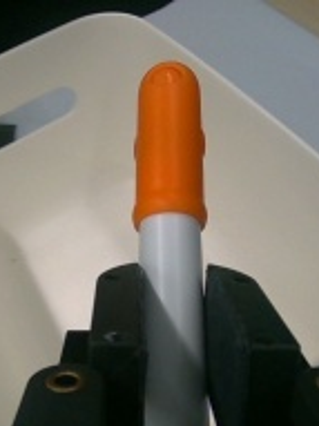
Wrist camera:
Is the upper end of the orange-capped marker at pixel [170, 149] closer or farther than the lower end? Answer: Farther
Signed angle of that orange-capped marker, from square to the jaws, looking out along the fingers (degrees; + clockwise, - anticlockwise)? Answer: 2
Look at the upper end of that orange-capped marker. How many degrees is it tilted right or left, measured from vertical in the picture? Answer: 0 degrees
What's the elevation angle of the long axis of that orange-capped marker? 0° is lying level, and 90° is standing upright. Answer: 13 degrees
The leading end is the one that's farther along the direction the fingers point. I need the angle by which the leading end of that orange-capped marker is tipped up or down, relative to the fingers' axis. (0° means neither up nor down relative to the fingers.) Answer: Up by 52 degrees
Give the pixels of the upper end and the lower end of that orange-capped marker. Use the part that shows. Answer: [170, 63] and [171, 228]
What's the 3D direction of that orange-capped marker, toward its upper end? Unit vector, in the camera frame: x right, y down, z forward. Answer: x=0.00, y=-0.90, z=0.44
